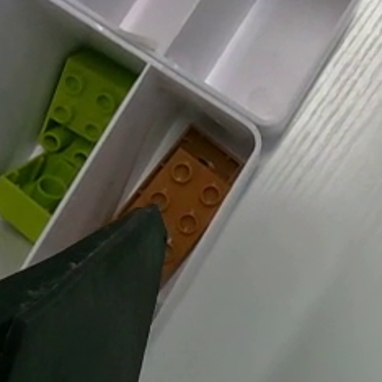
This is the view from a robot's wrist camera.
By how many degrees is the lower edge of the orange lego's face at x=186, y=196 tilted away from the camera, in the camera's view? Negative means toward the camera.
6
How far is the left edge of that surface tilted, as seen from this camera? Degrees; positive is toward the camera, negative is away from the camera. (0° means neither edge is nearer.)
-5
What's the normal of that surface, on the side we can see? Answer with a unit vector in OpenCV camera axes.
x=-0.08, y=0.09, z=-0.99
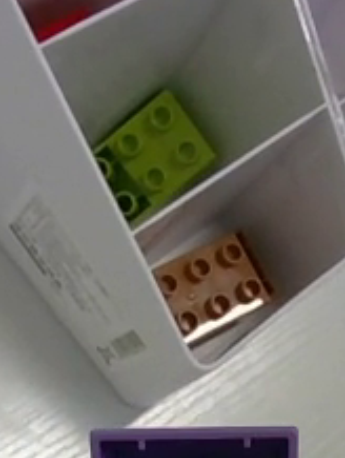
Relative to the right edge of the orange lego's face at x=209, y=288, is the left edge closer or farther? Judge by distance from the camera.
Closer.
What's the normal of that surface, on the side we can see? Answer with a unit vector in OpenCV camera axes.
x=0.40, y=-0.34, z=-0.85
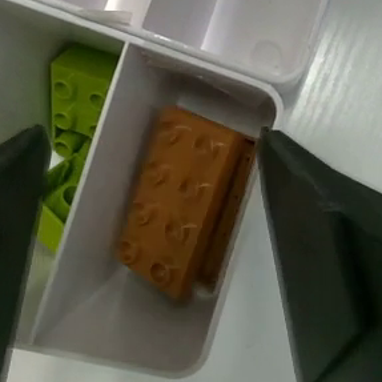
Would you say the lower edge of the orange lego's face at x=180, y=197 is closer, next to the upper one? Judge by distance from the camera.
No.
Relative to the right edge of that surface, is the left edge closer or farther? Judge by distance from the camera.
Farther.
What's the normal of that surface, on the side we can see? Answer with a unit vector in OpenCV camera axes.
x=-0.26, y=0.20, z=-0.95
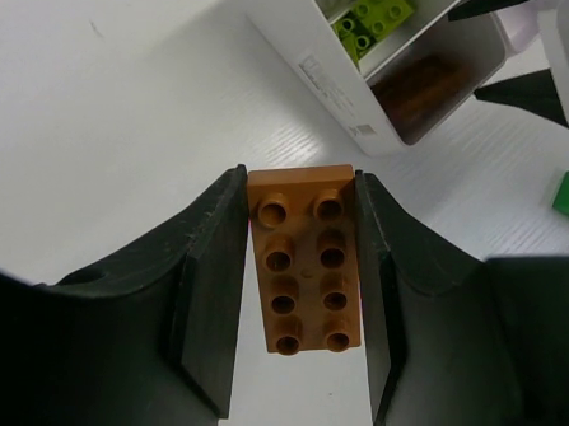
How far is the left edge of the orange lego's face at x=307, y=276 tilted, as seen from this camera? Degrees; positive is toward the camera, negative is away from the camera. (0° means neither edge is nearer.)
-1
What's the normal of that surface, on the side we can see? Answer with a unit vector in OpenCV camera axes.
x=-0.06, y=0.47, z=-0.88
